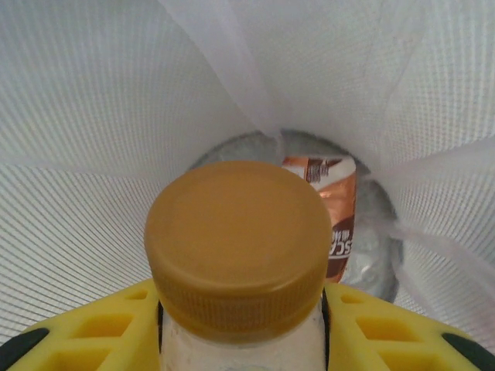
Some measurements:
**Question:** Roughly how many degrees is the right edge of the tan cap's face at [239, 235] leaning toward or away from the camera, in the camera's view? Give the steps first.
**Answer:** Normal (right, down, forward): (0.02, -0.75, -0.67)
Result: 0°

